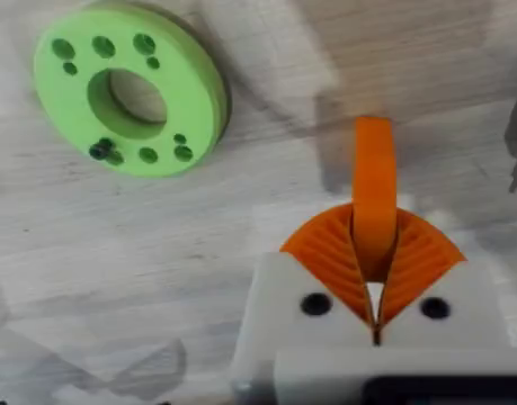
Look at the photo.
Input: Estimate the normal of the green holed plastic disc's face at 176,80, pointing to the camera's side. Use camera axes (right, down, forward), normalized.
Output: (-0.19, 0.58, -0.79)
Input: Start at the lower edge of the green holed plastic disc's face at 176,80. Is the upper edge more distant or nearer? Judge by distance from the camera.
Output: Nearer.
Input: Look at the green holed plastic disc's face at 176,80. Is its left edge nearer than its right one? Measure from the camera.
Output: No.
